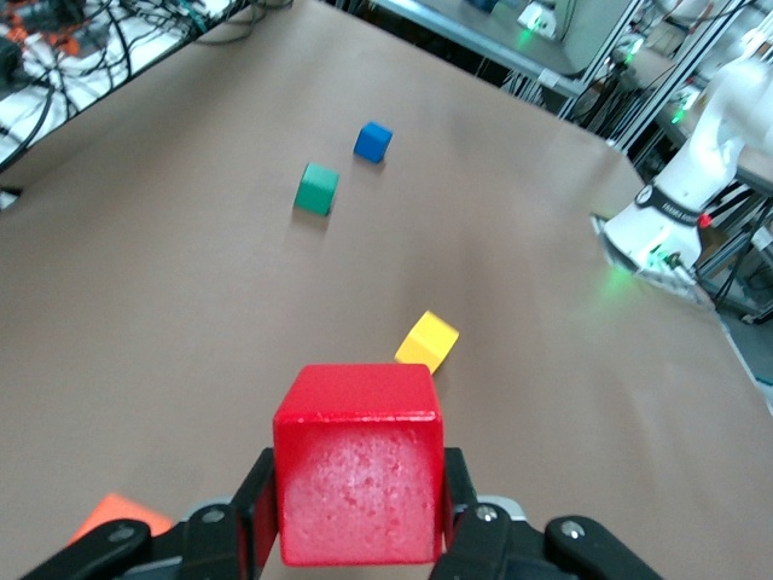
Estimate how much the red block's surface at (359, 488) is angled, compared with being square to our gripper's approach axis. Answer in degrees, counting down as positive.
0
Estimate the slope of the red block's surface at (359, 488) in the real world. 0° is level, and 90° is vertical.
53 degrees
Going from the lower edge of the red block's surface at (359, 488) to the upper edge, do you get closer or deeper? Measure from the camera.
closer
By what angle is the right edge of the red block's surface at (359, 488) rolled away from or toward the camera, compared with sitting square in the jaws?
1 degree away
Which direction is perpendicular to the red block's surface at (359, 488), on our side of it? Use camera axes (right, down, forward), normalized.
(0.01, 0.08, -1.00)
